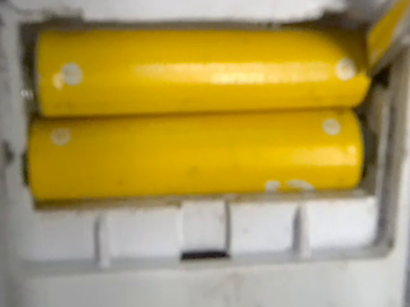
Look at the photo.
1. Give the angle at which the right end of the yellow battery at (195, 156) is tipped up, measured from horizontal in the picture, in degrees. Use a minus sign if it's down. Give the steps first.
Ends: right (362, 150); left (27, 161)
Result: 2
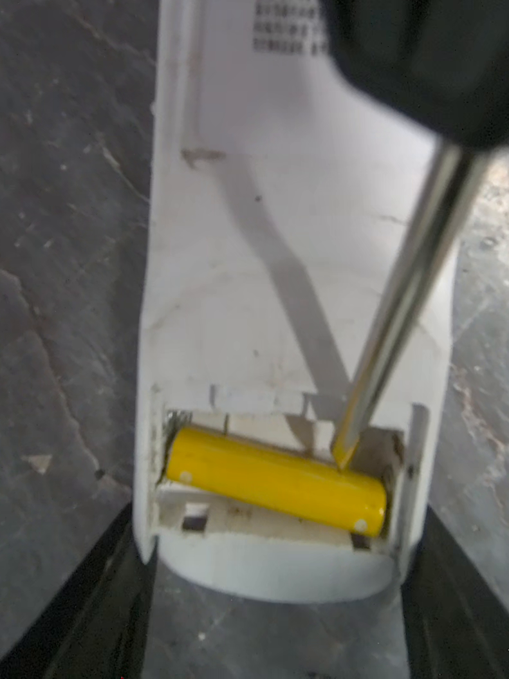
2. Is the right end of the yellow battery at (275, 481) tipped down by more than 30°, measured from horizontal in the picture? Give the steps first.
Ends: right (385, 511); left (169, 452)
Result: Nope
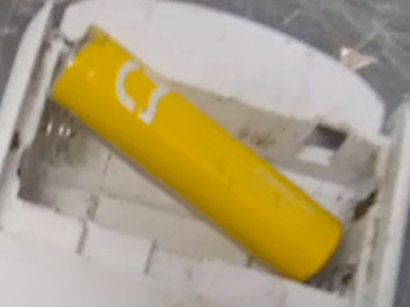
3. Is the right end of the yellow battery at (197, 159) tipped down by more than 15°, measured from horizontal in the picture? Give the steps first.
Ends: right (326, 263); left (70, 55)
Result: Yep
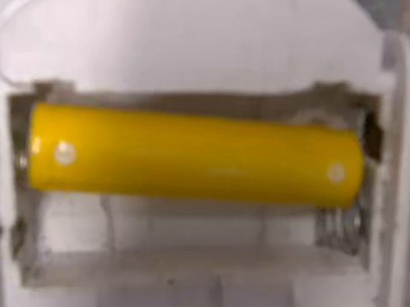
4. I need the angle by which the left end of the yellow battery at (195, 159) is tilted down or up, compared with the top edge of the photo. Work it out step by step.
Ends: left (28, 145); right (362, 172)
Result: Up by 5°
